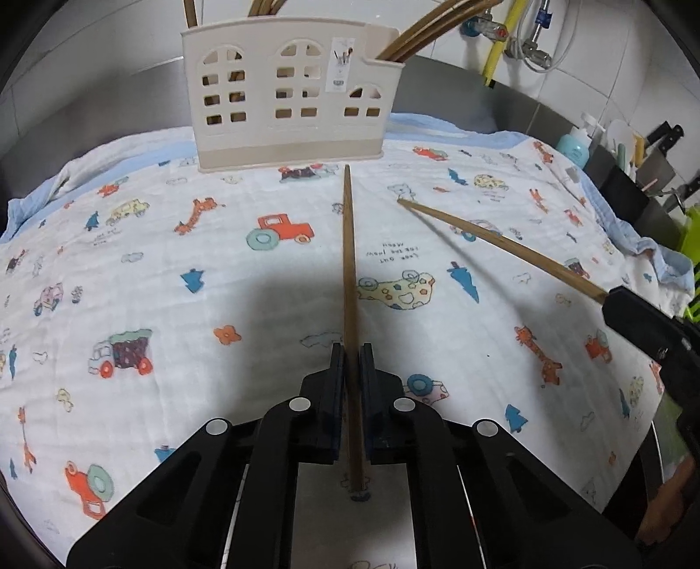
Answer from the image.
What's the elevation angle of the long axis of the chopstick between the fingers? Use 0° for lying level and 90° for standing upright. 1 deg
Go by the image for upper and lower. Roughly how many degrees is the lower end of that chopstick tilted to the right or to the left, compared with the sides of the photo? 2 deg right
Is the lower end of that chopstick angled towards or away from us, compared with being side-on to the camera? Towards
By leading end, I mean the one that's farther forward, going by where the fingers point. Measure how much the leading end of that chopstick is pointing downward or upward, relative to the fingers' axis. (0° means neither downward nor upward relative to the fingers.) 40 deg up
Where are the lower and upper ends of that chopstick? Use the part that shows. (x=356, y=491) and (x=346, y=165)
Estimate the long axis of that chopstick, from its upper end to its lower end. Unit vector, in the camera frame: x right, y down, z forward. (0.03, 0.82, -0.57)
